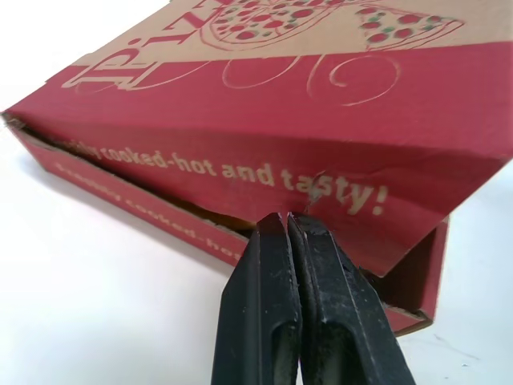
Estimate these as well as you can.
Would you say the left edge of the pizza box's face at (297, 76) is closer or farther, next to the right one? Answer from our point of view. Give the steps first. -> Normal (right, down, forward): [-0.26, -0.68, -0.69]
Result: farther
